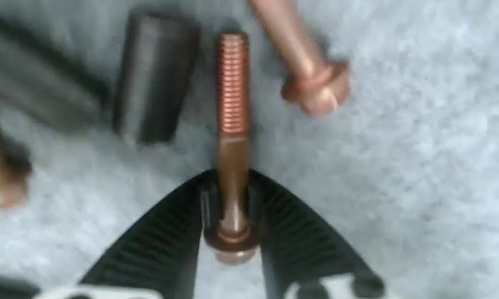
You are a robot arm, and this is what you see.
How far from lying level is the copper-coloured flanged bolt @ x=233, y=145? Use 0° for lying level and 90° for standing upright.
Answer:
14°.
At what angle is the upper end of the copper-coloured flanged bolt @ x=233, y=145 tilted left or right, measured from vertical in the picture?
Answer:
0°.
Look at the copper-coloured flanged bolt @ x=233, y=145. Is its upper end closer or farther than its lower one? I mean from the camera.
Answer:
Closer.
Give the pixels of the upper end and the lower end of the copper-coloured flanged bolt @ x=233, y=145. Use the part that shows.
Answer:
x=233, y=31 and x=233, y=264
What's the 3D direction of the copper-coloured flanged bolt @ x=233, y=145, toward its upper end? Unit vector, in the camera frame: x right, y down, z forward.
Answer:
(0.01, -0.93, -0.36)
